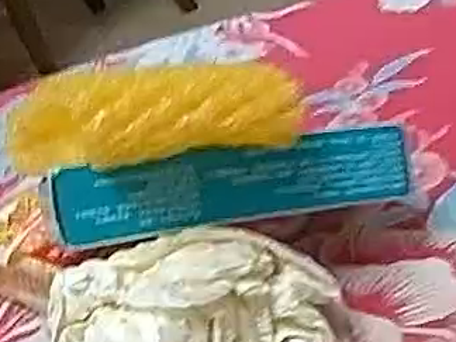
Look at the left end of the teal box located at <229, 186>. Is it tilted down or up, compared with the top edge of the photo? Down
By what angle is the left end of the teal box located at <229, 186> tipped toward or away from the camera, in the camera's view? Toward by 16 degrees
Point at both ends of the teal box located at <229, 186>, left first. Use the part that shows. <51, 223> and <409, 158>
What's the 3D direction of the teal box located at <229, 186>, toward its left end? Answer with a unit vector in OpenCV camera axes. x=-0.95, y=0.17, z=-0.26
